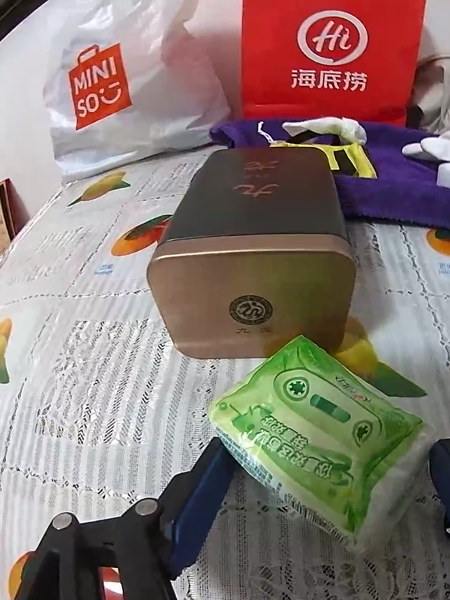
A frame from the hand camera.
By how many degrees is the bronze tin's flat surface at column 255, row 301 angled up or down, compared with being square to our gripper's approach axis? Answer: Down by 38°.
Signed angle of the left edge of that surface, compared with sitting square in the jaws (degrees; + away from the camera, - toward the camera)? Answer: -7
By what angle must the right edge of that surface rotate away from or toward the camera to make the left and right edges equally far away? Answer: Turn it away from the camera by 2°.
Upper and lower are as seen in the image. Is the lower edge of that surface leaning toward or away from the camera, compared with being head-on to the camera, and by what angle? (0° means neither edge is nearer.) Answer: Away by 42°.
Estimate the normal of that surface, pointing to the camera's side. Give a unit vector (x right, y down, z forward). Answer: x=-0.10, y=0.67, z=-0.74
